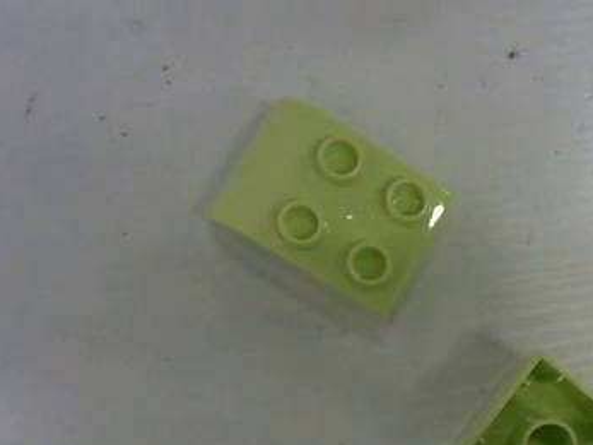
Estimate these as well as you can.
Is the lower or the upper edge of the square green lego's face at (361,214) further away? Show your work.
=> Normal (right, down, forward): x=-0.14, y=-0.25, z=-0.96
Result: the upper edge
